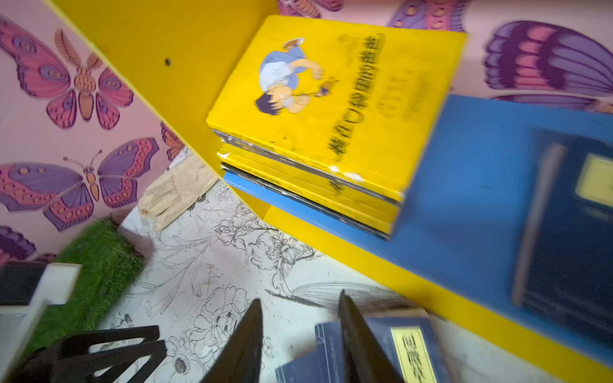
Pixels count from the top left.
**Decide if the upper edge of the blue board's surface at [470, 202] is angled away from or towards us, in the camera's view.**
Away.

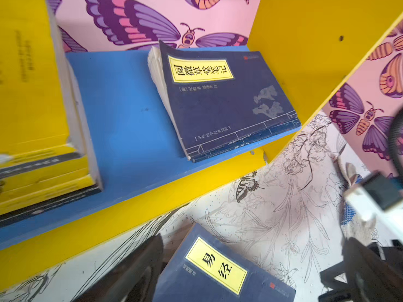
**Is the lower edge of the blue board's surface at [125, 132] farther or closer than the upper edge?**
Closer.

